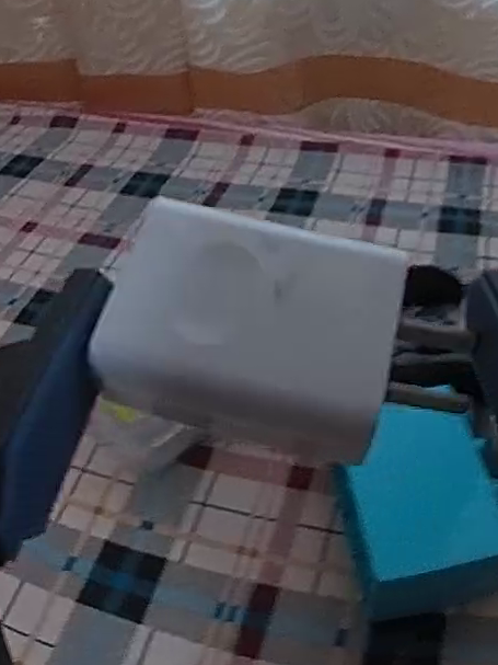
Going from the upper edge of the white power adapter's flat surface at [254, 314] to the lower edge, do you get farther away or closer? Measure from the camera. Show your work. Normal (right, down, forward): x=0.00, y=-0.41, z=-0.91
Result: Closer.
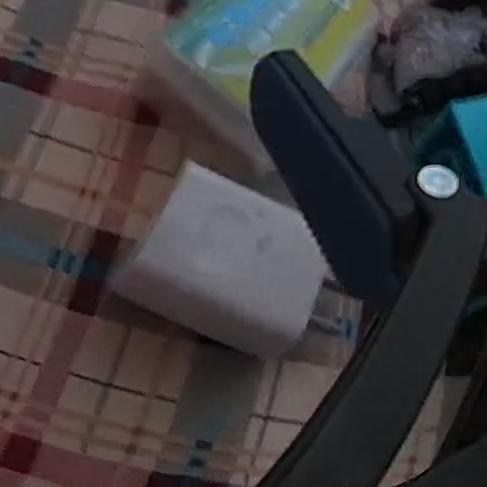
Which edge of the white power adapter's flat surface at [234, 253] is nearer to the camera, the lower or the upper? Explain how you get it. Normal (right, down, forward): x=0.38, y=-0.30, z=-0.88
Result: The lower edge.
